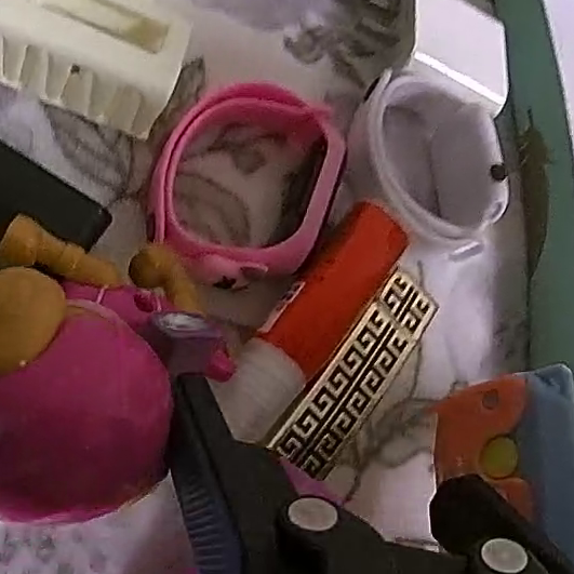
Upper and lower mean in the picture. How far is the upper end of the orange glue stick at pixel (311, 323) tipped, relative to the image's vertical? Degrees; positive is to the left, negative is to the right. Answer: -37
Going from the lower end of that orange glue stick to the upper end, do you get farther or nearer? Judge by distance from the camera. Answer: Farther.
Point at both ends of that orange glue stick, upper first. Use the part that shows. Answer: (390, 213) and (226, 428)
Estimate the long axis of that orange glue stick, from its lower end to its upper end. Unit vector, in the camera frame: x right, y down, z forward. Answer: (0.60, -0.75, 0.28)
